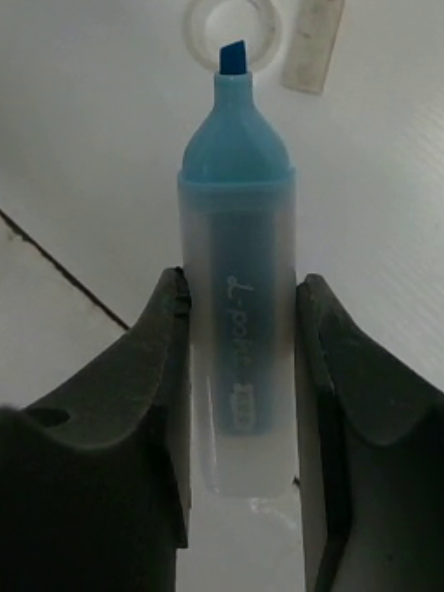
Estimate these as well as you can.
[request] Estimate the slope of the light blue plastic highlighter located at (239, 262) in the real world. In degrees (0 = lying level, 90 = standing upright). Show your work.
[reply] Ends: lower (251, 497); upper (227, 43)
Axis, upper to lower (right, down, forward): x=0.06, y=0.88, z=0.46
Up: x=-0.26, y=0.17, z=-0.95
Result: 18 deg
